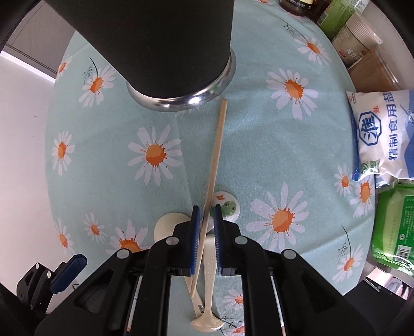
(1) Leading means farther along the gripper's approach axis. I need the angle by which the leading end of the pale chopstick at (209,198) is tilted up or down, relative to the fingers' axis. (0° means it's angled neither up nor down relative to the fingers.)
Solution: 73 deg up
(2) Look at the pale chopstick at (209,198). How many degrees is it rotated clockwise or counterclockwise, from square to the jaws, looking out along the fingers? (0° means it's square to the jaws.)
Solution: 9 deg clockwise
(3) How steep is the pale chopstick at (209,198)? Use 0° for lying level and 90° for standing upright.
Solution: 3 deg
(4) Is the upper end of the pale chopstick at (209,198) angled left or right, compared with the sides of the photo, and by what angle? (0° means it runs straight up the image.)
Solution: 9 deg right
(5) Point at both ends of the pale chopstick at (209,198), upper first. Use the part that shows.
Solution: (224,98) and (191,297)
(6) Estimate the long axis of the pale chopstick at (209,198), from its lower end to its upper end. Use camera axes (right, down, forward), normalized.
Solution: (0.16, -0.99, 0.06)
